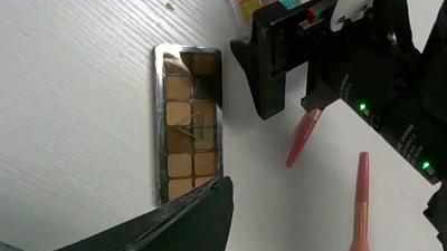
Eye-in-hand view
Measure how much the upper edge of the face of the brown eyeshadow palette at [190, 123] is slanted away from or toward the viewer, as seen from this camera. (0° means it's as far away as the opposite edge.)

2° toward

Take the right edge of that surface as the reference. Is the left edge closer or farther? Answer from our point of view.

Closer

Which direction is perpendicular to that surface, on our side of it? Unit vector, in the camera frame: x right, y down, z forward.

(0.29, 0.04, -0.96)

